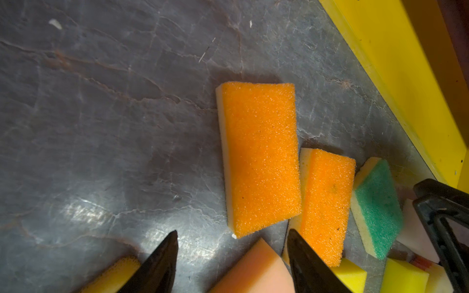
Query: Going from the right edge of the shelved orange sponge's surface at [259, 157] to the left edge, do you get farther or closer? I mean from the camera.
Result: closer
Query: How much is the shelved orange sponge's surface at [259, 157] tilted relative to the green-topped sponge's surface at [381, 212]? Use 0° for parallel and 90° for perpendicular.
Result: 3 degrees
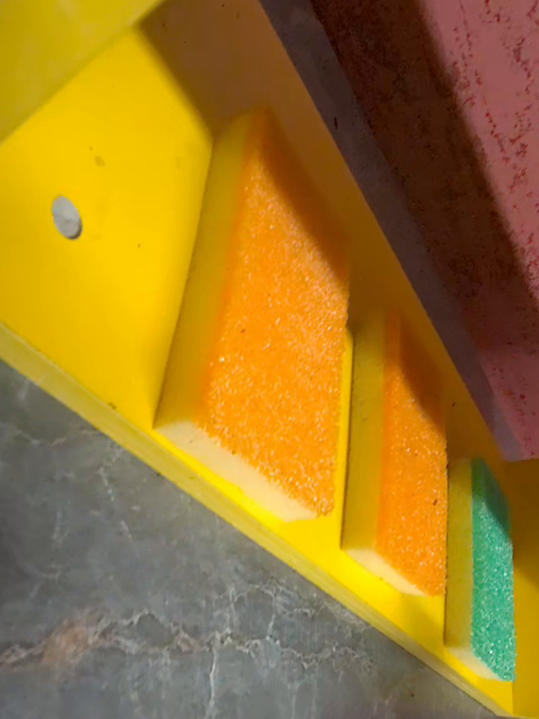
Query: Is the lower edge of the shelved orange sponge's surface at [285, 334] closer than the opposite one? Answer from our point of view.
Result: yes
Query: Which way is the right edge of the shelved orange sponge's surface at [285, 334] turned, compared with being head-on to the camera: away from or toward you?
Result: away from me
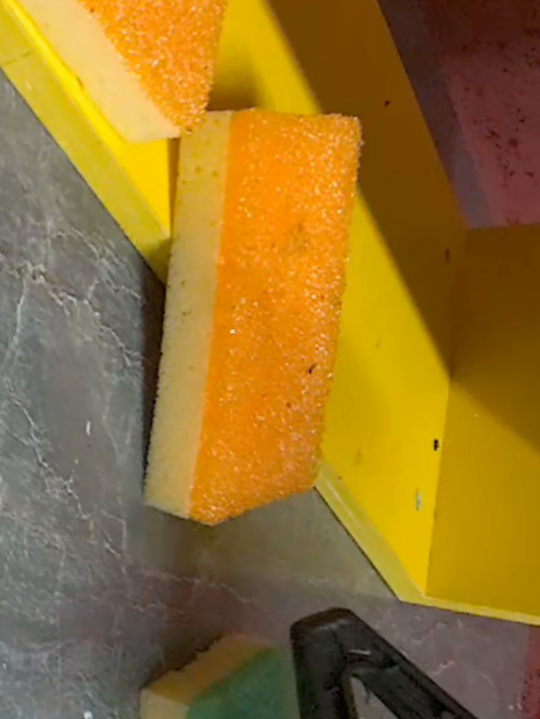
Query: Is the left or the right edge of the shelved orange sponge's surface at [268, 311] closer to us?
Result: the left edge
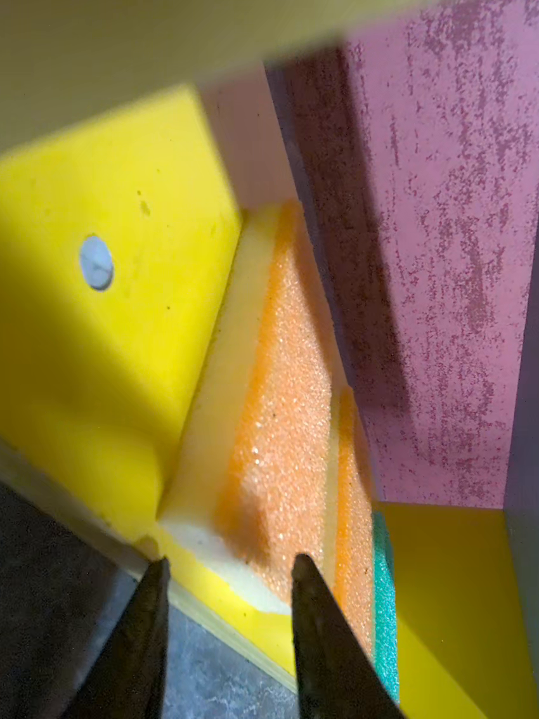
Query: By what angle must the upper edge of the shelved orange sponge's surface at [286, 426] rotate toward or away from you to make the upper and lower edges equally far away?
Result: turn it toward me by 3 degrees
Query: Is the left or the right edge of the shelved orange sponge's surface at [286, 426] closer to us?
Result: the left edge
